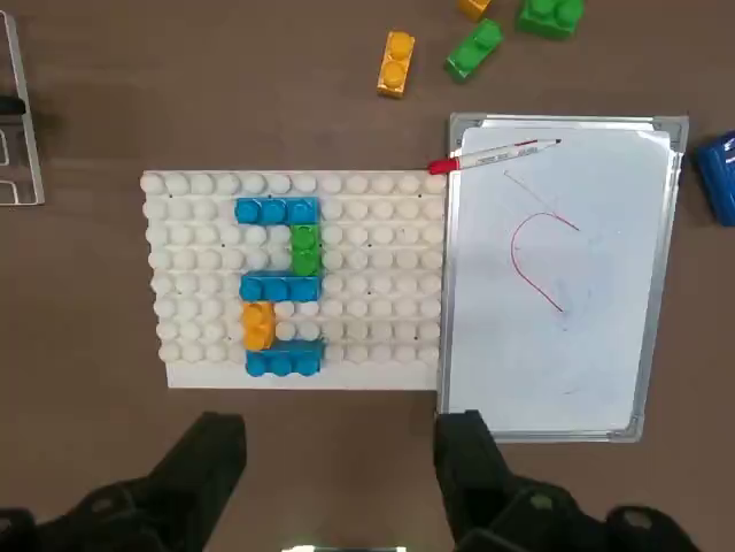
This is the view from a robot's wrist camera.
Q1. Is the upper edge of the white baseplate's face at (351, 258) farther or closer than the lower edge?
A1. Closer.

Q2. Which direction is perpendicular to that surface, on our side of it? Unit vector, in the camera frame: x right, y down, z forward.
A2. (-0.02, 0.21, -0.98)

